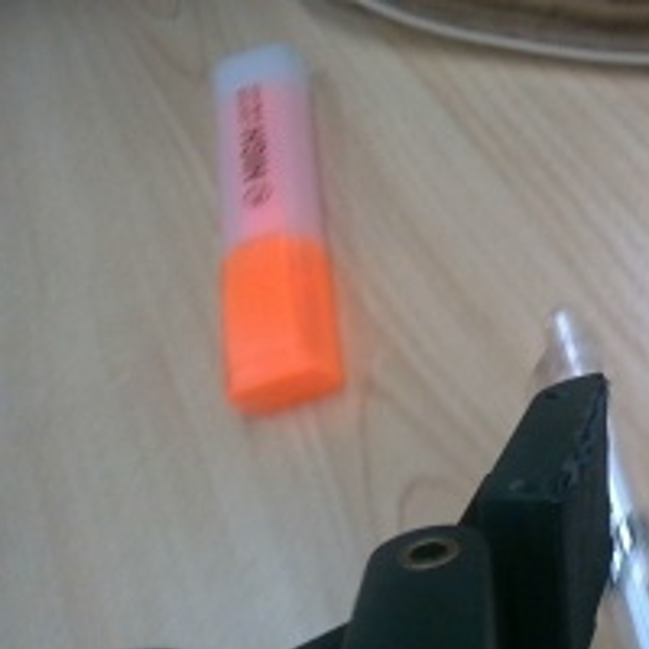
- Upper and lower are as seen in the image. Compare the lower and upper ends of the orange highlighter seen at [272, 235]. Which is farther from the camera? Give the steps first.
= Ends: upper [255, 42]; lower [287, 411]
Axis, lower to upper (right, down, forward): (-0.07, -0.79, 0.61)
Result: upper
